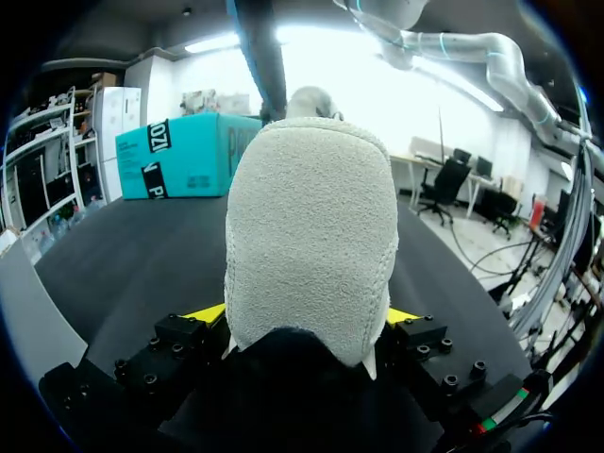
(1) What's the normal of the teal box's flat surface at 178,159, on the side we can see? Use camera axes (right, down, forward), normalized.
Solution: x=0.02, y=0.47, z=-0.88
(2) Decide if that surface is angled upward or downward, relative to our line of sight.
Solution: downward
